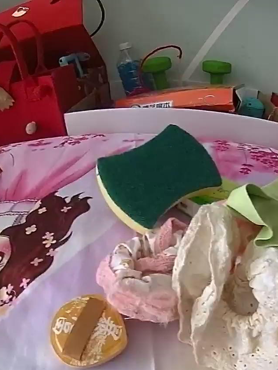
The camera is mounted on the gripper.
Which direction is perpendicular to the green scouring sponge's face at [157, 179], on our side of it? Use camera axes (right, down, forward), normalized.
[0.08, -0.39, -0.92]
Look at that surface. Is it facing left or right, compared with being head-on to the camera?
right
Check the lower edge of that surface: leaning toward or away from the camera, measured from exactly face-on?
toward
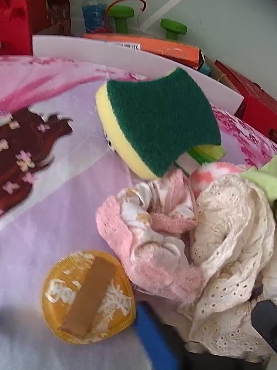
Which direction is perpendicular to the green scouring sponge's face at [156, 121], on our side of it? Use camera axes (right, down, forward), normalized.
[0.44, -0.04, -0.90]
